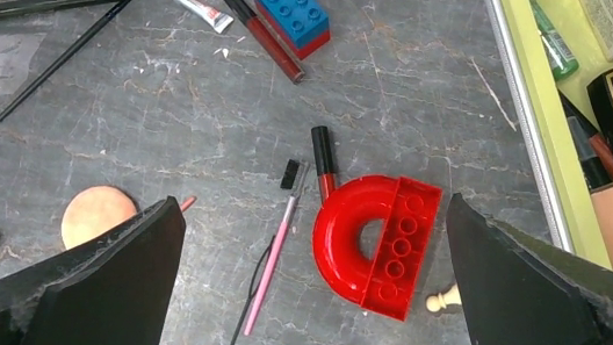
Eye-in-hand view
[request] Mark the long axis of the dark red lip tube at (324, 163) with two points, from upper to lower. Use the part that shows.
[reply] (320, 125) and (329, 201)
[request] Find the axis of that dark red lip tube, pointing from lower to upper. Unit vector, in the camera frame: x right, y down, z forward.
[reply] [-0.11, -0.97, 0.21]
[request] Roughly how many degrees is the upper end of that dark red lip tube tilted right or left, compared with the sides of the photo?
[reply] Left by 7°.
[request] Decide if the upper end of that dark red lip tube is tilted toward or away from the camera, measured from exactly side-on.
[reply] Away.
